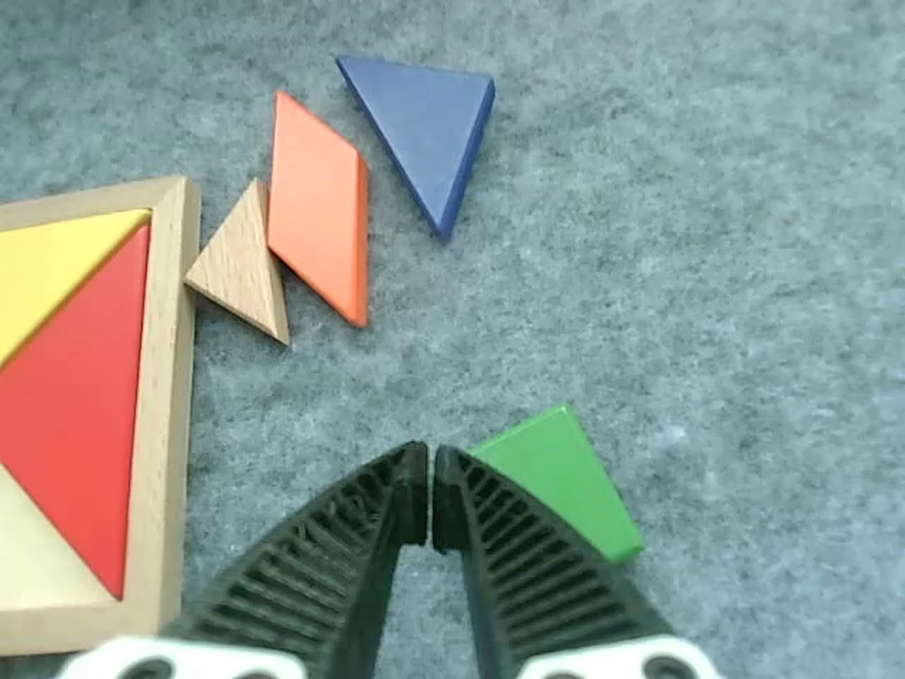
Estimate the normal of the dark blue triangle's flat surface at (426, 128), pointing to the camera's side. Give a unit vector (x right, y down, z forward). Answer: x=-0.16, y=-0.29, z=-0.94
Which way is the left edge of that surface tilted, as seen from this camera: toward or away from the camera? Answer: Away
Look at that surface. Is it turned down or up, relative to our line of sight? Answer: Up
